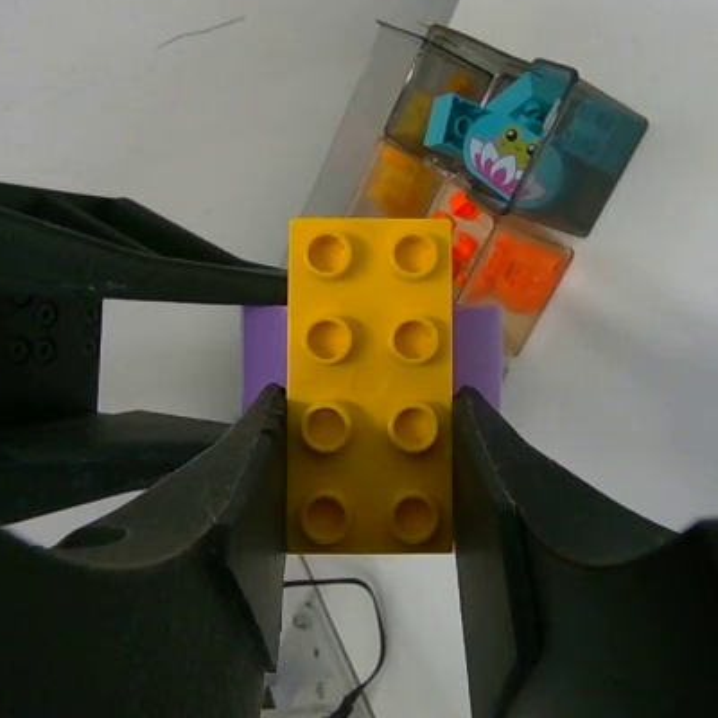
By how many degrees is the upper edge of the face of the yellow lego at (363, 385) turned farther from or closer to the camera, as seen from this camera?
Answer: 2° farther
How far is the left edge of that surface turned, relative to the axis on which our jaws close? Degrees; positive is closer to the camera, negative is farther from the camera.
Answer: 1
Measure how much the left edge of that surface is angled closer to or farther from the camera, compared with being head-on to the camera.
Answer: 0°
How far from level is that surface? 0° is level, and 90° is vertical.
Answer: 57°
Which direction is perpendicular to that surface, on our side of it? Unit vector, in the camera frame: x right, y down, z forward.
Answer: [-0.01, -0.08, -1.00]
